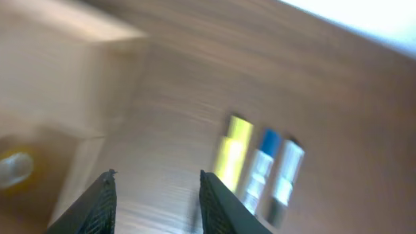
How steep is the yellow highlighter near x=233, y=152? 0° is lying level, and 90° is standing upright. 1 degree
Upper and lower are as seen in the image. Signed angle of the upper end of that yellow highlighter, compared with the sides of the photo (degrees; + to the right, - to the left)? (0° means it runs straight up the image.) 17
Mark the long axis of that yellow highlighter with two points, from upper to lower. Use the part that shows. x=244, y=118 and x=222, y=188
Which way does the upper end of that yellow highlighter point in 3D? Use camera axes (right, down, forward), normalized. [0.32, -0.93, 0.15]
